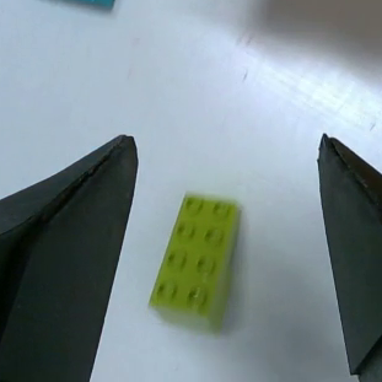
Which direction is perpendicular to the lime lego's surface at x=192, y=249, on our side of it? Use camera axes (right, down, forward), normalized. x=-0.19, y=-0.43, z=-0.88
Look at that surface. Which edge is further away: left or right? the left edge
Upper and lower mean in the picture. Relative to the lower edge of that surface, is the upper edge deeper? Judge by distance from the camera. yes
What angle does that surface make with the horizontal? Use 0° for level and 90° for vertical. 29 deg
